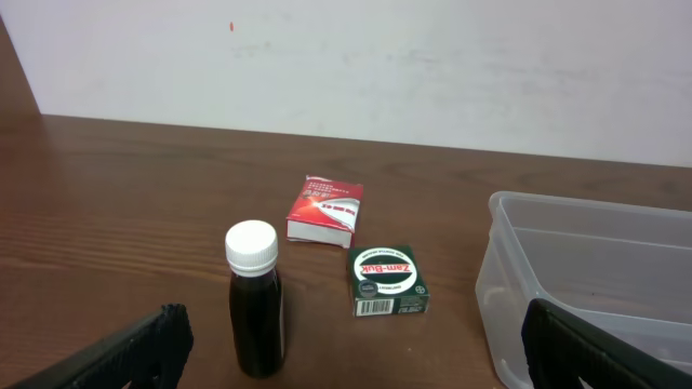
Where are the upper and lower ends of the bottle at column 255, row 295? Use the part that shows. column 249, row 220 and column 262, row 377
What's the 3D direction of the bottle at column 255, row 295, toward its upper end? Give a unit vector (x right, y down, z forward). [0.04, -0.91, -0.42]
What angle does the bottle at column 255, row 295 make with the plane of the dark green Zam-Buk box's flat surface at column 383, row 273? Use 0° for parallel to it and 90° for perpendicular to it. 80 deg.
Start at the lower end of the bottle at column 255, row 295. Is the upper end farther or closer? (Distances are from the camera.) Closer.
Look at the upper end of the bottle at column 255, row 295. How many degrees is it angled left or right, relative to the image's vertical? 5 deg left.
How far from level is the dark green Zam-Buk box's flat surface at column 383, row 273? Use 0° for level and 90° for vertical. 3 deg.
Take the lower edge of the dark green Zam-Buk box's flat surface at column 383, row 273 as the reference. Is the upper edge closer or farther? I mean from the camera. Farther.
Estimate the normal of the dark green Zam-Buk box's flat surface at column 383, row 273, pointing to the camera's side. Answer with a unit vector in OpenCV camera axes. [0.06, -0.82, -0.57]
